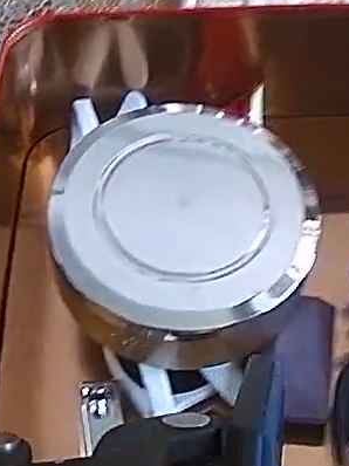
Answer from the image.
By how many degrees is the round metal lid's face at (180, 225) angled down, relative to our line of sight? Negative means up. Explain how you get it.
Normal (right, down, forward): x=0.05, y=-0.53, z=-0.84
Result: -33
